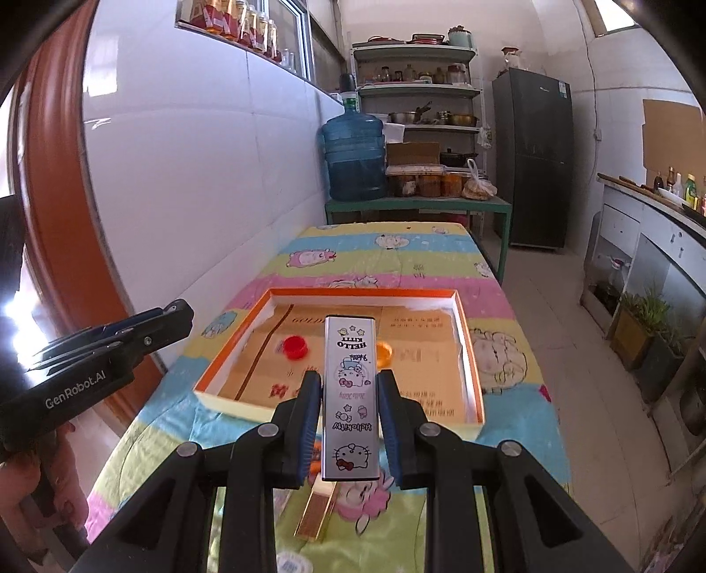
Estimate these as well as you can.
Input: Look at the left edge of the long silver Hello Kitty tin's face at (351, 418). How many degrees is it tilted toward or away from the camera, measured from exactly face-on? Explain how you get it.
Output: Normal (right, down, forward): (0.07, -0.59, -0.81)
Result: 3° toward the camera.
